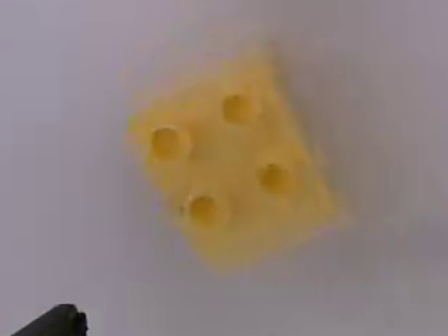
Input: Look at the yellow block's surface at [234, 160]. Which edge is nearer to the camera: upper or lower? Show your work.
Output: Normal (right, down, forward): (-0.08, 0.32, -0.94)
Result: The upper edge
